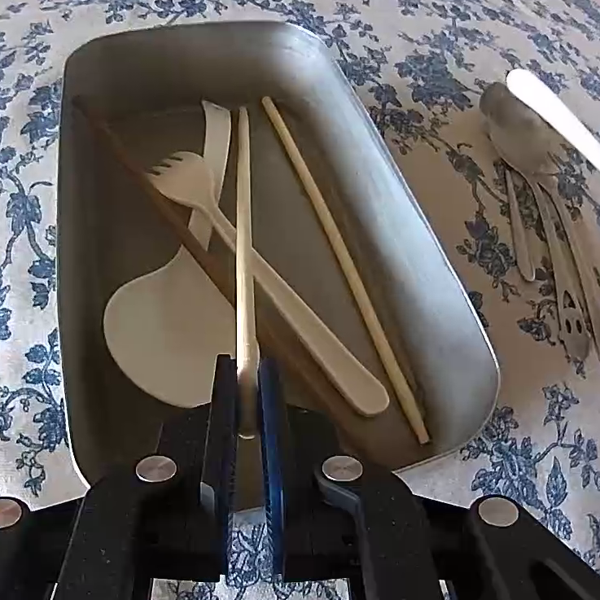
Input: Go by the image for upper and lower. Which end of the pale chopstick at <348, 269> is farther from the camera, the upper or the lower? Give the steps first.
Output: Ends: lower <424, 444>; upper <265, 96>
Axis, upper to lower (right, down, forward): (0.33, 0.84, -0.43)
Result: upper
